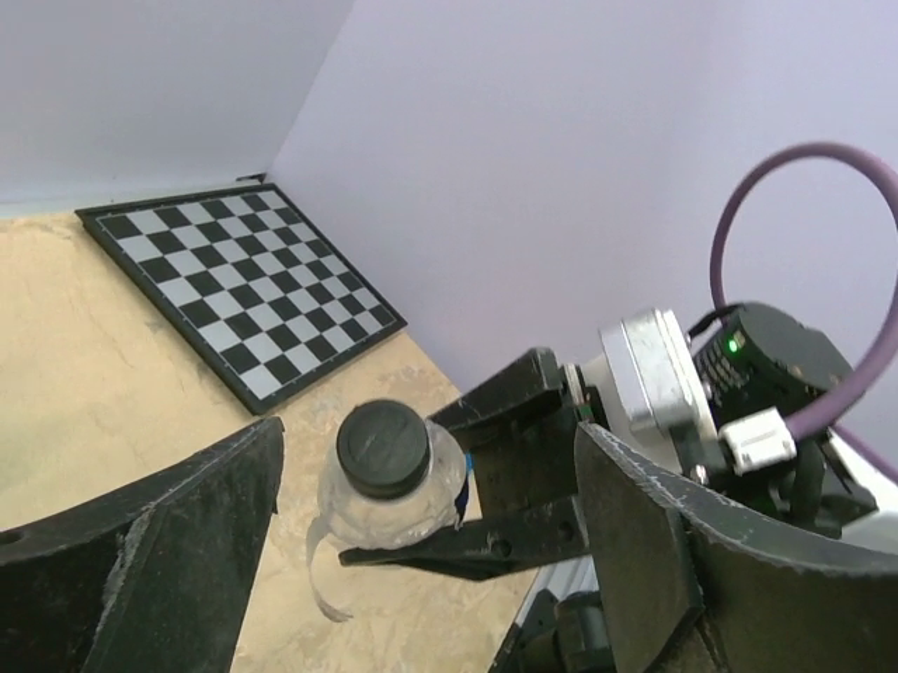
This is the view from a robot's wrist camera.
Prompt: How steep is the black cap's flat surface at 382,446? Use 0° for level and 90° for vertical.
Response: 32 degrees

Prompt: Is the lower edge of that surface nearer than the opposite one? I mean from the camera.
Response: yes

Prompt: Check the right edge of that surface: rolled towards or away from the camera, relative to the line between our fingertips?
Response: away

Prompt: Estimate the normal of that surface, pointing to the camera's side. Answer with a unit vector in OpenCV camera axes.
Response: [0.17, -0.35, -0.92]

